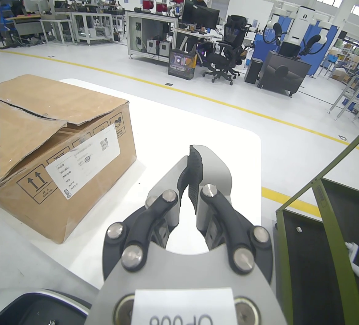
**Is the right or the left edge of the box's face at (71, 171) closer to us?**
left

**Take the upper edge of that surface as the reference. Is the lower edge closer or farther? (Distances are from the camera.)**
farther

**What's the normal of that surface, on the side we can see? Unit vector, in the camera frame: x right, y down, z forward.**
(0.93, 0.31, -0.21)

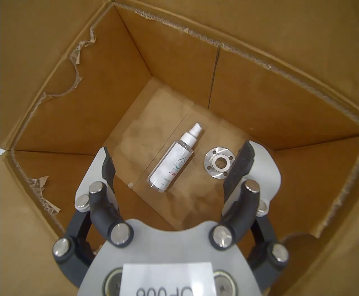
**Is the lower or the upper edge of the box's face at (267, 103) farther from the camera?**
lower

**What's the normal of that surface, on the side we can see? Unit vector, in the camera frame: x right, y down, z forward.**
(-0.59, 0.81, -0.03)

